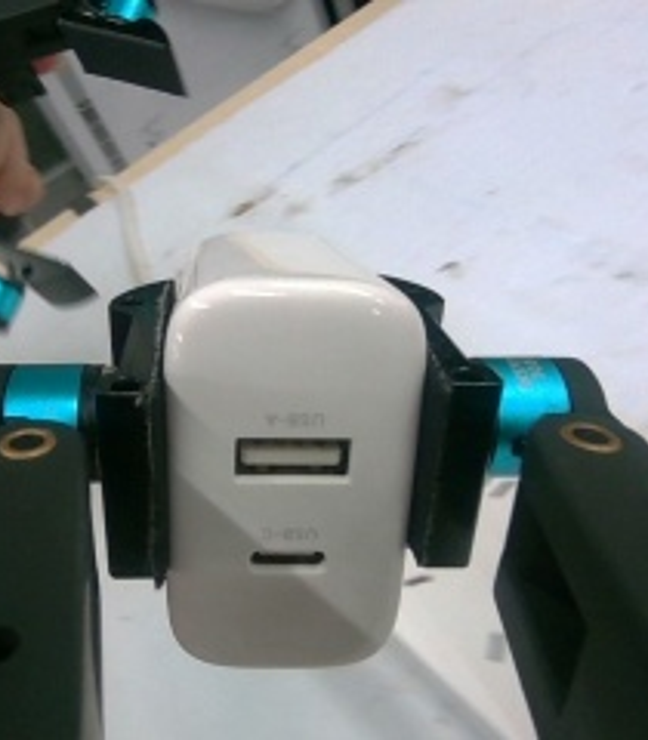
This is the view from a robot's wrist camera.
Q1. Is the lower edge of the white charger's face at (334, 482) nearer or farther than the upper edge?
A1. farther

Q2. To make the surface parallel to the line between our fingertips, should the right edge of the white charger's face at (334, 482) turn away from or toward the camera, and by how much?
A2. turn it 1° away from the camera

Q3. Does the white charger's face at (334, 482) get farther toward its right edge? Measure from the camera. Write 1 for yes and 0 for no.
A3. 1

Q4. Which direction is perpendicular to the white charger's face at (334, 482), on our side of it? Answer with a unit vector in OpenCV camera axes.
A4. x=0.14, y=0.29, z=-0.95

